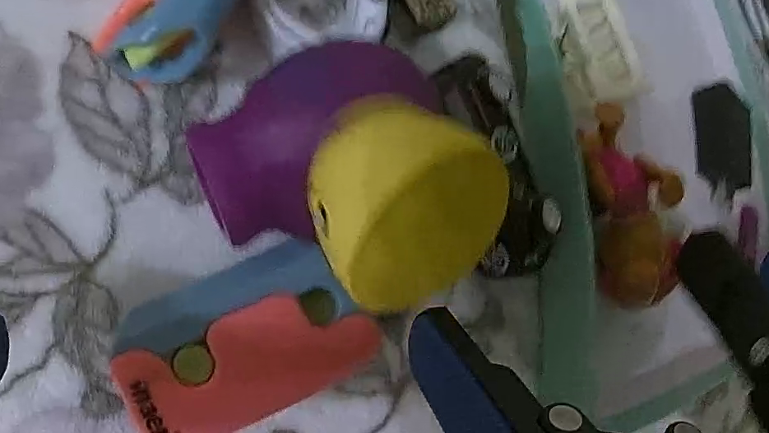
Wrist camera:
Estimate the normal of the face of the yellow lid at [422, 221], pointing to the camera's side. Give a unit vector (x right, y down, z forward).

[0.48, 0.51, -0.72]

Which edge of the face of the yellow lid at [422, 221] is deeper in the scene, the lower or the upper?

Lower.

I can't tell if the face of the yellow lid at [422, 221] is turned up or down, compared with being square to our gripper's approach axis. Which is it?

Down.

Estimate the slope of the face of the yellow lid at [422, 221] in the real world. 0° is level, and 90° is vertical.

41 degrees.

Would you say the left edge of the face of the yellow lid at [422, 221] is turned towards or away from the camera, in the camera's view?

Towards.

